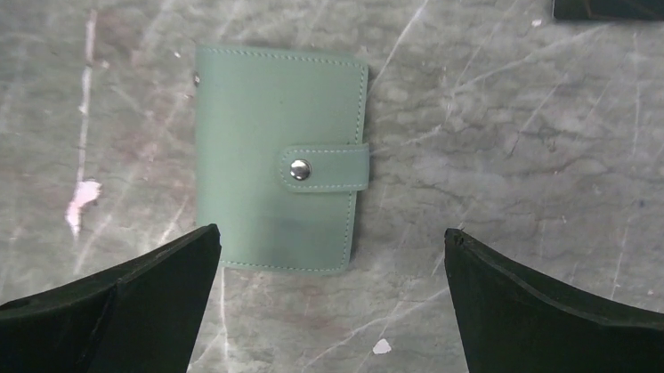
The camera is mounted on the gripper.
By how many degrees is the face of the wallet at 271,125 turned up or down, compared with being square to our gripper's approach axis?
Up by 42 degrees.

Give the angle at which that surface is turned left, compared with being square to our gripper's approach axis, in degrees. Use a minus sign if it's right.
-8

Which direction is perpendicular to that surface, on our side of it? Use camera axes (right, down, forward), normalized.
[0.07, 0.13, -0.99]

